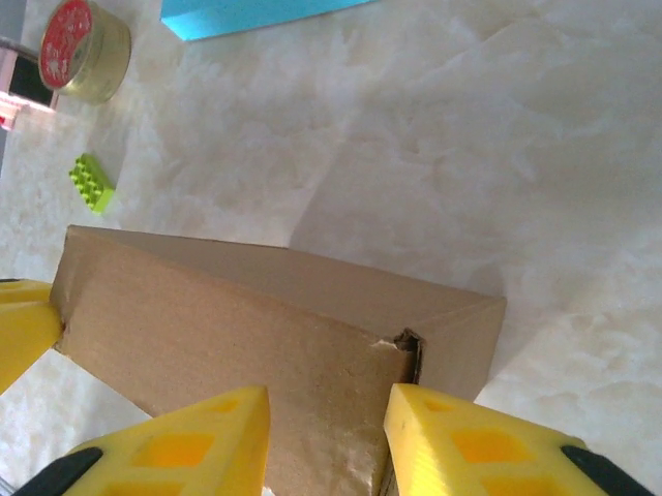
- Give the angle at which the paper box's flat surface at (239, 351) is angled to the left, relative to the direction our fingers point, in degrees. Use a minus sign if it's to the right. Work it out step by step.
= Normal (right, down, forward): x=-0.50, y=-0.05, z=-0.87
Fingers: x=0.00, y=-0.43, z=0.91
Result: 33
